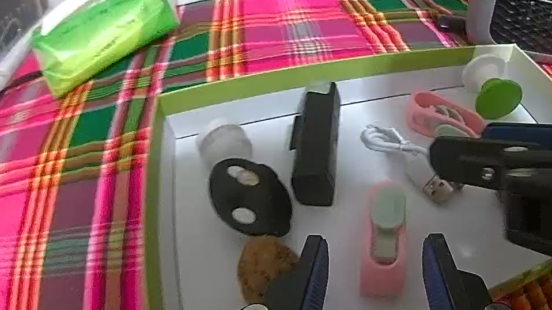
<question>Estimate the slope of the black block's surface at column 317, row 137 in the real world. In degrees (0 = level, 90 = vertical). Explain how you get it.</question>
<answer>Normal (right, down, forward): x=-0.18, y=-0.63, z=-0.76
Up: x=-0.11, y=-0.66, z=-0.74
Result: 5 deg</answer>
